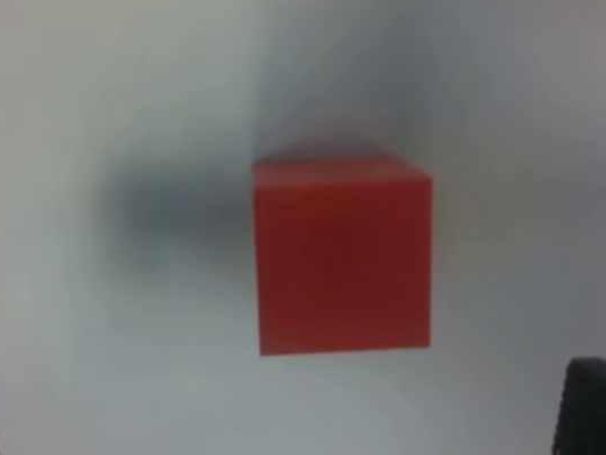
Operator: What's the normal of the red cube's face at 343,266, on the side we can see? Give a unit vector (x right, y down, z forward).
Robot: x=0.09, y=0.18, z=-0.98
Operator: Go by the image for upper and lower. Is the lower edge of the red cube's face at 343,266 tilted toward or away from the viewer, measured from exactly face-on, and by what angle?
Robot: 14° away
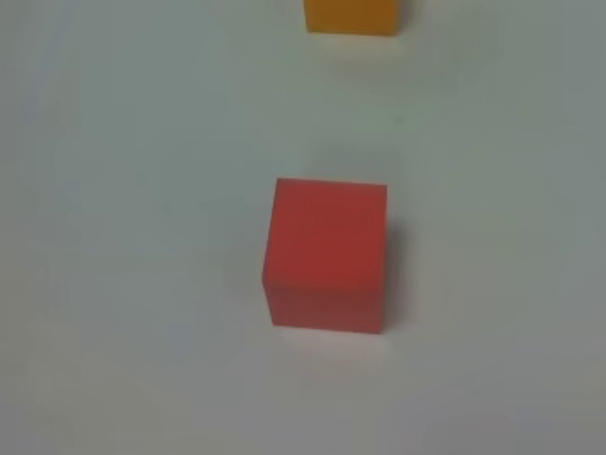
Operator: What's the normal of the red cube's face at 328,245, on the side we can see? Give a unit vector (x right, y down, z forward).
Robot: x=-0.06, y=-0.42, z=-0.91
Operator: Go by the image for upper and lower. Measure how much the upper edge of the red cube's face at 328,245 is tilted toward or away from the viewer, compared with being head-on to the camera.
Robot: 24° away
